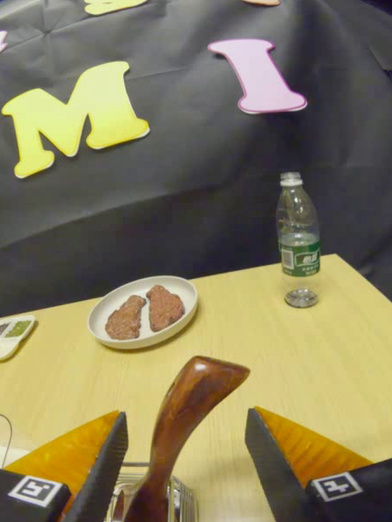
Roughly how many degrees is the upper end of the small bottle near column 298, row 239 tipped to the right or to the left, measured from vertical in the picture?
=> 3 degrees left
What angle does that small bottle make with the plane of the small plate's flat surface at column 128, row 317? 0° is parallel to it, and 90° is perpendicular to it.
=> 74 degrees
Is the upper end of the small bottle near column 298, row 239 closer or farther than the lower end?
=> closer
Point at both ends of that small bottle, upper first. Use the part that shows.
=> column 291, row 172 and column 298, row 307
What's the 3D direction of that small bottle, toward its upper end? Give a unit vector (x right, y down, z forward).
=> x=-0.13, y=-0.96, z=-0.24
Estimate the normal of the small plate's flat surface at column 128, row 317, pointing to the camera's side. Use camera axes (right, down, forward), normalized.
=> x=-0.25, y=-0.85, z=-0.47
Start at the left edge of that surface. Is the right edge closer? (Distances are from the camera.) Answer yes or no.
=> yes
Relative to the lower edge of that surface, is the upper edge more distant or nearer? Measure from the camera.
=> more distant
